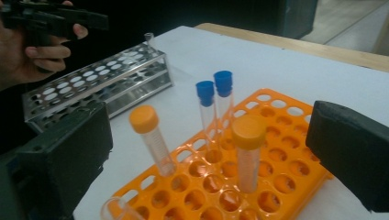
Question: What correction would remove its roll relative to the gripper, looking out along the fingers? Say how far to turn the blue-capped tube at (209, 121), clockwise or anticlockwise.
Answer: Turn it clockwise by 9 deg

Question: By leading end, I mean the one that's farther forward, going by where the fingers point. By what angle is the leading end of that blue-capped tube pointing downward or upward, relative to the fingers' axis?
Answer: Downward by 73 deg

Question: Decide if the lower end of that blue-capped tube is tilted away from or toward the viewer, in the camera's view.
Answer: Away from the viewer

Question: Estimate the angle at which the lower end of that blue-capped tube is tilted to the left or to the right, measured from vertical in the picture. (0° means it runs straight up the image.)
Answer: To the right by 7 deg

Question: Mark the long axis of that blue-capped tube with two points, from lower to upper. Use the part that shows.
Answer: (214, 162) and (204, 80)

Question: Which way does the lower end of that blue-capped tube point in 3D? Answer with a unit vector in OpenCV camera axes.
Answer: x=0.14, y=0.82, z=0.56

